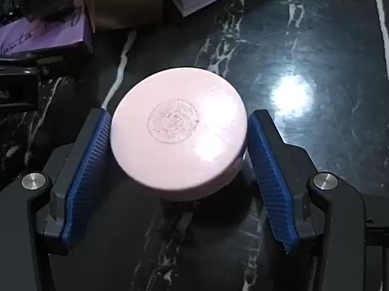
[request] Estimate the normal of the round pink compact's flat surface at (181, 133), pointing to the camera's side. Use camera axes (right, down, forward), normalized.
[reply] x=-0.13, y=-0.38, z=-0.91
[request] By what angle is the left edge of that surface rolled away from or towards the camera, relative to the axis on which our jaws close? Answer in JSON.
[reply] {"direction": "away", "degrees": 10}
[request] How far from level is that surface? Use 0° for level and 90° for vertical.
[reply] 6°.
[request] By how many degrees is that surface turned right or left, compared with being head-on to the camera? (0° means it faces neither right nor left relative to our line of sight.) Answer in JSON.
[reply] {"direction": "left", "degrees": 11}
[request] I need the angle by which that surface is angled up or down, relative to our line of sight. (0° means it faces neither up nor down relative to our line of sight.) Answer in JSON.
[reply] {"direction": "up", "degrees": 25}
